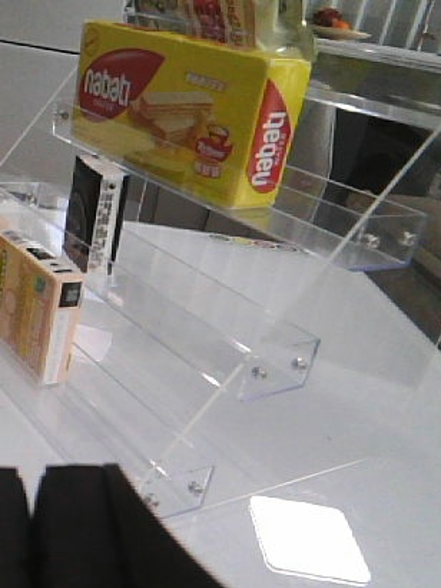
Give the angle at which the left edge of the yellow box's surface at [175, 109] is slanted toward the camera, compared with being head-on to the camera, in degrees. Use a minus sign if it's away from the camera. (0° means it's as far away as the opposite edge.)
-49
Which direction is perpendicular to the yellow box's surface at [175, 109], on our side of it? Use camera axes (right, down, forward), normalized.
(-0.71, 0.11, -0.70)
